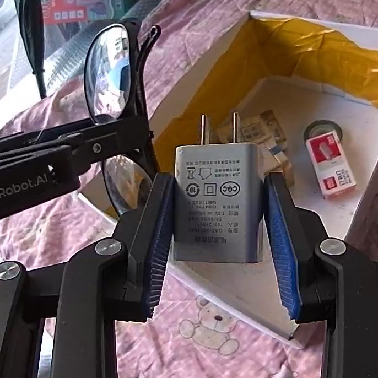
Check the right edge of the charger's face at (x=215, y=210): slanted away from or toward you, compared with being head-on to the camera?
Toward

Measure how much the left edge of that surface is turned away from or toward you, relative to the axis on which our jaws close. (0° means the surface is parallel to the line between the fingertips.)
15° away

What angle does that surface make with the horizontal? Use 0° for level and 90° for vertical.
23°

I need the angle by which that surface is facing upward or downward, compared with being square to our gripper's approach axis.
38° up

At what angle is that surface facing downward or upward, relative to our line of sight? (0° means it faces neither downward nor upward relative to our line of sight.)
4° up

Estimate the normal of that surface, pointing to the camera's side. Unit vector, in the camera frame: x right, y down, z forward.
(-0.33, -0.13, -0.93)

